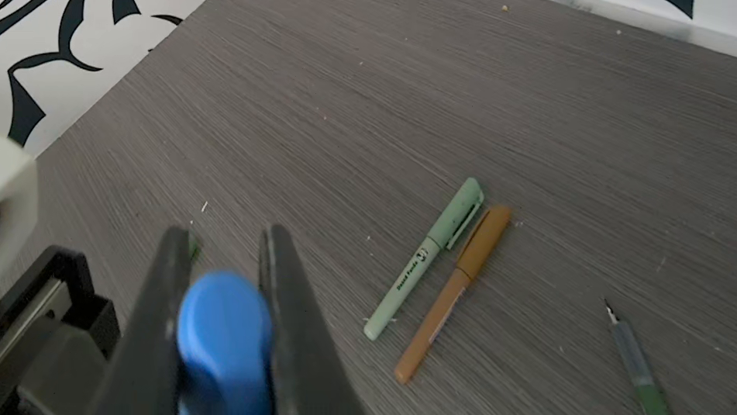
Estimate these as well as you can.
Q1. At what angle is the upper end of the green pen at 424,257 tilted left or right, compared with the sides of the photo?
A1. Right by 38°.

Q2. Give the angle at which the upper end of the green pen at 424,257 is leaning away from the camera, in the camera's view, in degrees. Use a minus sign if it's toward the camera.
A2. 13

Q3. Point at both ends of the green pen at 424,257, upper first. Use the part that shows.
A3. 481,184 and 365,334

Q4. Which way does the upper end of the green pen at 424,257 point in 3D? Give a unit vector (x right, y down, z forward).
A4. (0.68, -0.70, 0.22)

